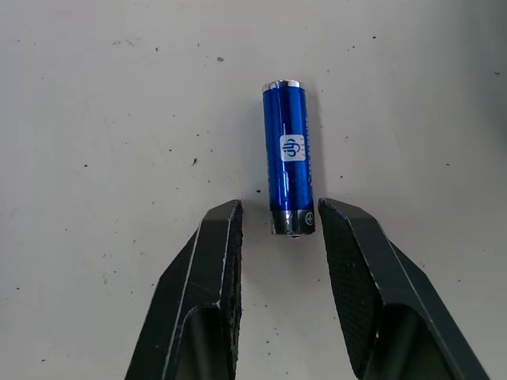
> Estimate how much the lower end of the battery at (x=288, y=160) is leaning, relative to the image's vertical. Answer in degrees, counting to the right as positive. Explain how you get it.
Ends: lower (x=295, y=237); upper (x=281, y=80)
Result: 5
